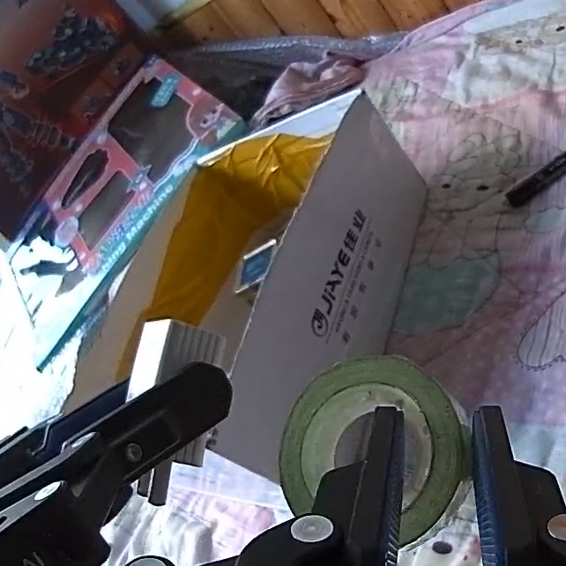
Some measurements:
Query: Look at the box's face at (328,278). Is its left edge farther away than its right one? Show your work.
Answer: Normal (right, down, forward): x=0.70, y=-0.14, z=-0.70
Result: No
